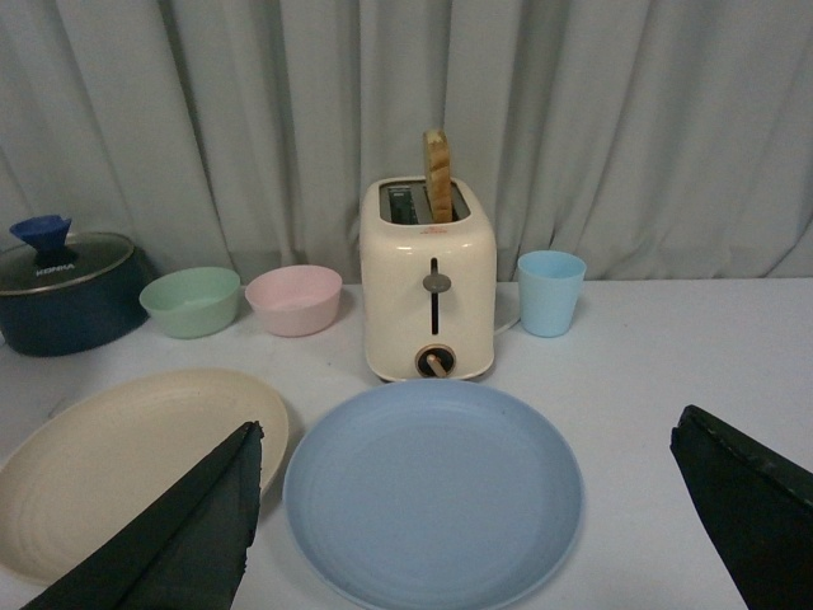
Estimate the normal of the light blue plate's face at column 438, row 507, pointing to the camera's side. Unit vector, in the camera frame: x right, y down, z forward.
(-0.02, -0.87, -0.50)
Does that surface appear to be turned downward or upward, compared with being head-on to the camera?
Up
